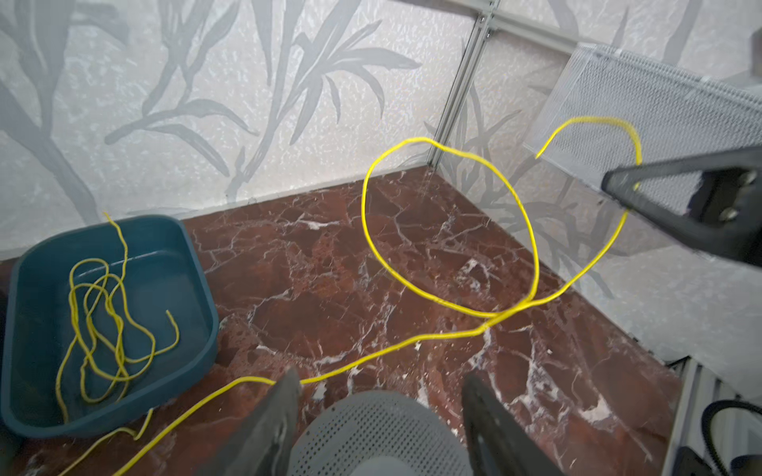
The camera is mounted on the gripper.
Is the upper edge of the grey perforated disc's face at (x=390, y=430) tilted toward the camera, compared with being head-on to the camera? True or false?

False.

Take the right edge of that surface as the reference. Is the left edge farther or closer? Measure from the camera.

Closer.

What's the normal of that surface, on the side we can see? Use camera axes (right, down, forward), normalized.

[0.23, -0.71, -0.67]

